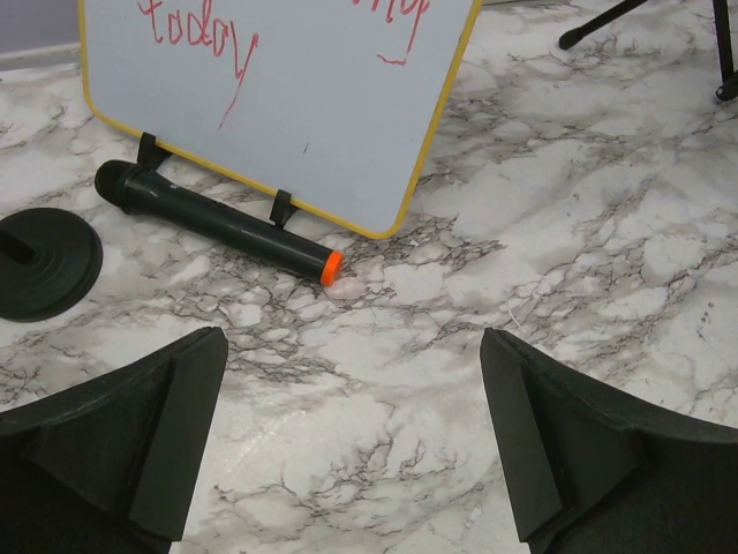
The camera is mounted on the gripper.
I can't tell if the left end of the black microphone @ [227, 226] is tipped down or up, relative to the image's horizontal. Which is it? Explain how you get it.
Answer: Ends: left [97, 172]; right [338, 272]
Result: Up
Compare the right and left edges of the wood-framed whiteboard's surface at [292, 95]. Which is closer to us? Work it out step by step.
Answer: Normal (right, down, forward): [-0.33, 0.44, -0.84]
Result: Right
